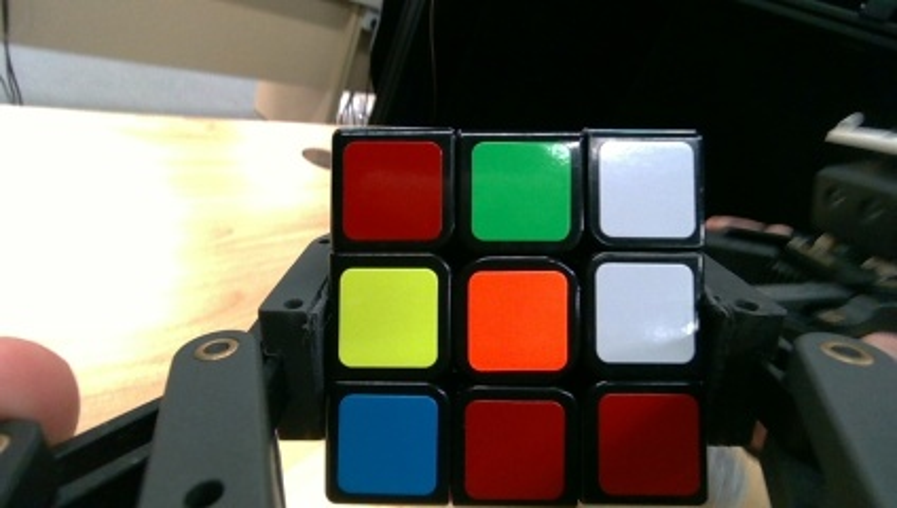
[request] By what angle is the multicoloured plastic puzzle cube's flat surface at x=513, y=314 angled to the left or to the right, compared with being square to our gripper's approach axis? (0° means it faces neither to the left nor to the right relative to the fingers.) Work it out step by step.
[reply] Normal (right, down, forward): (-0.07, -0.05, -1.00)
Fingers: (0.00, -0.30, 0.95)
Result: 4 deg left
